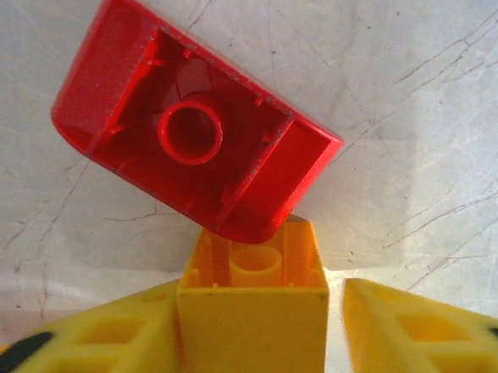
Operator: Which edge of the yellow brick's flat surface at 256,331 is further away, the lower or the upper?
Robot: lower
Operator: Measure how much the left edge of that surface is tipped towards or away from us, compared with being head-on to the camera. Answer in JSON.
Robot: {"direction": "away", "degrees": 7}
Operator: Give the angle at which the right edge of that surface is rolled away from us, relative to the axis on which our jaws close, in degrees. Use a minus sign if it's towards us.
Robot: -4
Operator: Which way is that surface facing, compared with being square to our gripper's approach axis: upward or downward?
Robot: up
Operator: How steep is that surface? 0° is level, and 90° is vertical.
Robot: 6°
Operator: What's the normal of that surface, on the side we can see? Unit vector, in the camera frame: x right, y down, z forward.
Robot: (-0.12, 0.28, -0.95)
